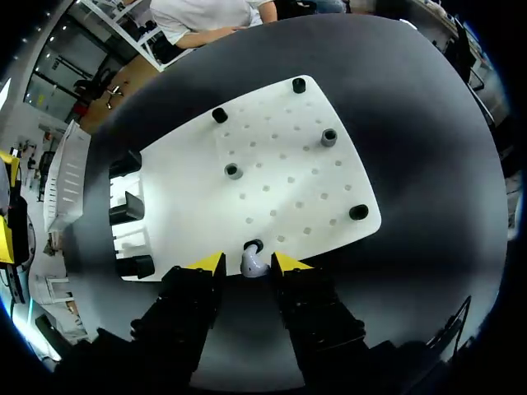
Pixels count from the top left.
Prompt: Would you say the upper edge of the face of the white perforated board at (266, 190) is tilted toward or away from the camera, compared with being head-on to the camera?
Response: Away from the camera.

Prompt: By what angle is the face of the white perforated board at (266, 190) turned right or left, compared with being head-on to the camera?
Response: Left by 12°.

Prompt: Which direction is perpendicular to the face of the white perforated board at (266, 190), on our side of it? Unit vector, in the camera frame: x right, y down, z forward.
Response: x=-0.21, y=-0.14, z=-0.97

